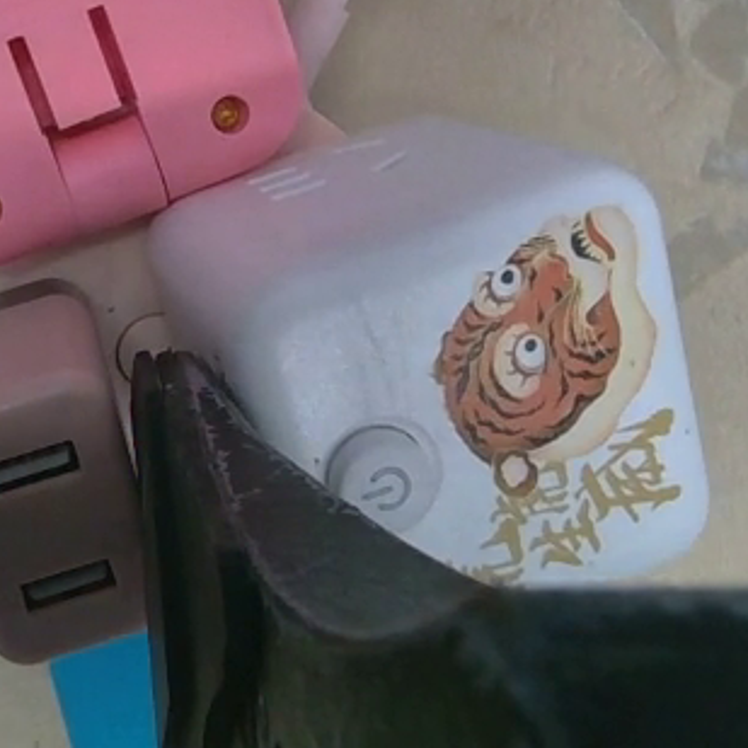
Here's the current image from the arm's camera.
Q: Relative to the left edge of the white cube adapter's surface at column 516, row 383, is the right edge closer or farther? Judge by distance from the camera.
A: farther
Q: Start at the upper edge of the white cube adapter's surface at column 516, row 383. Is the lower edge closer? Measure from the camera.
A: no
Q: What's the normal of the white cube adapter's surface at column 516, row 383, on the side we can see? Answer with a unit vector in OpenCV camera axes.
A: (0.37, 0.29, -0.88)
